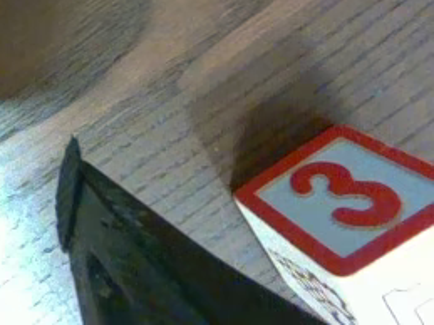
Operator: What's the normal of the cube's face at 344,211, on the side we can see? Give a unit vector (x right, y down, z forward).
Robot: [-0.34, -0.68, -0.65]
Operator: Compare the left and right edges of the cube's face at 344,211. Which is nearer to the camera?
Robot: right
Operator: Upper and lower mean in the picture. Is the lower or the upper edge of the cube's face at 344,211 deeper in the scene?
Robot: upper
